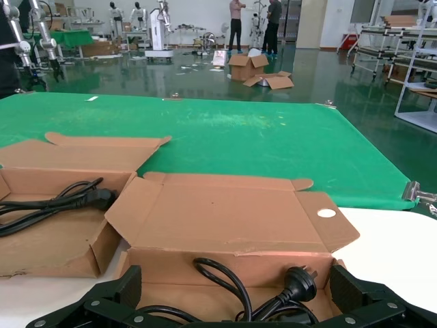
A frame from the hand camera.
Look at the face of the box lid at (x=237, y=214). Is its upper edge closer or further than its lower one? Further
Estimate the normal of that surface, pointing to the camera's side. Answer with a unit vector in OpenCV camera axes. x=0.01, y=-0.93, z=-0.37
